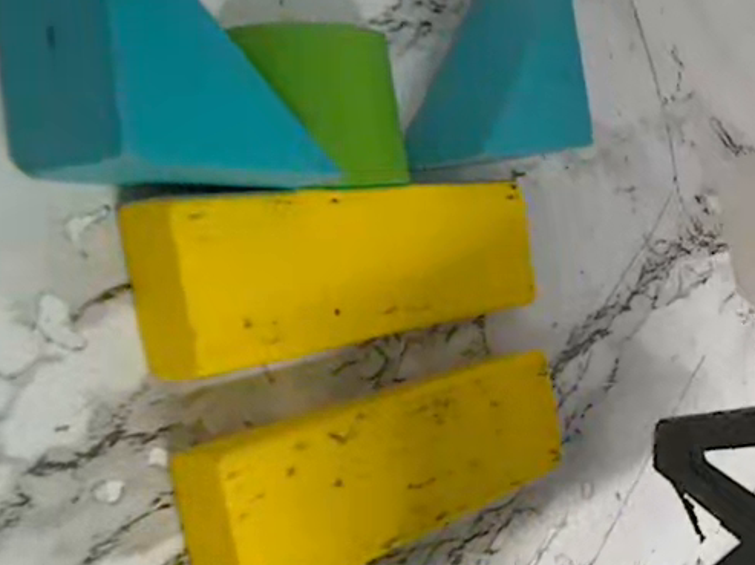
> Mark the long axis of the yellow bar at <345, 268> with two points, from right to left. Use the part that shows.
<530, 240> and <133, 301>
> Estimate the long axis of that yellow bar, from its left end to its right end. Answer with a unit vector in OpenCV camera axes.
[0.73, -0.14, 0.67]
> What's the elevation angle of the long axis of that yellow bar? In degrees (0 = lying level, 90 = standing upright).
0°
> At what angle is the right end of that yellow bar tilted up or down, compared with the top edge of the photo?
up by 9°
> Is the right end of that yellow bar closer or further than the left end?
further
